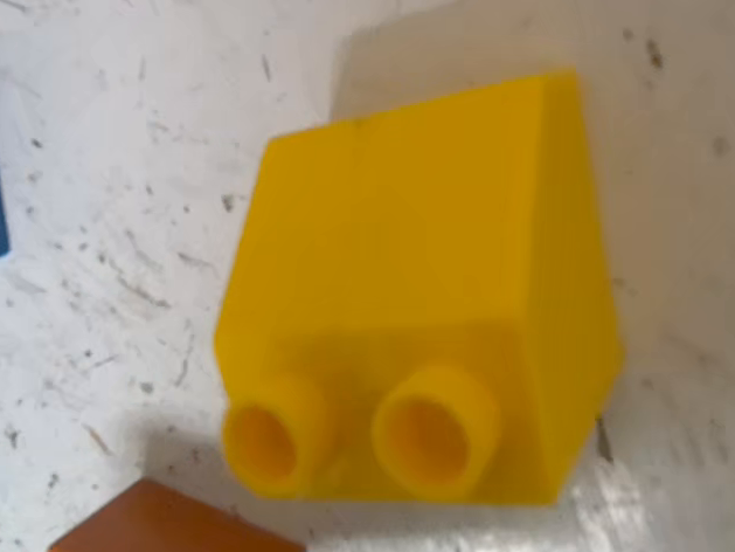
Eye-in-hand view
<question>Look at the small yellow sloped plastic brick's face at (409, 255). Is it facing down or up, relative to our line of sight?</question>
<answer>up</answer>
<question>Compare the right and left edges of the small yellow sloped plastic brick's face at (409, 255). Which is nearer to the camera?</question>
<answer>the right edge</answer>
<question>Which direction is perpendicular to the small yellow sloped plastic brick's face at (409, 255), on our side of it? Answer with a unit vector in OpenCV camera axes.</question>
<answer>x=-0.45, y=-0.48, z=-0.75</answer>
